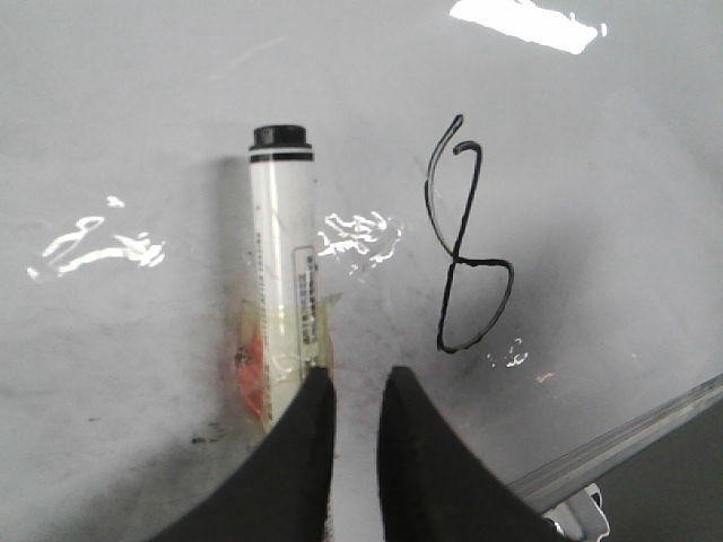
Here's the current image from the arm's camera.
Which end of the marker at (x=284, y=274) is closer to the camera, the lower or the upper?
upper
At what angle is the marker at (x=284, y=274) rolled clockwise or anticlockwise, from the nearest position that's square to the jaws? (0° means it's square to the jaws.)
anticlockwise by 3 degrees
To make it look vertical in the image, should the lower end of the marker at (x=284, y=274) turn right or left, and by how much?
turn it left by 1 degree
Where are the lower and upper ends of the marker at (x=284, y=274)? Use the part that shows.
(x=288, y=427) and (x=281, y=125)
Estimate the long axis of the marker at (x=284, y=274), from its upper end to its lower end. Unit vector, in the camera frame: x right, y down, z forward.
[0.01, 0.99, 0.15]
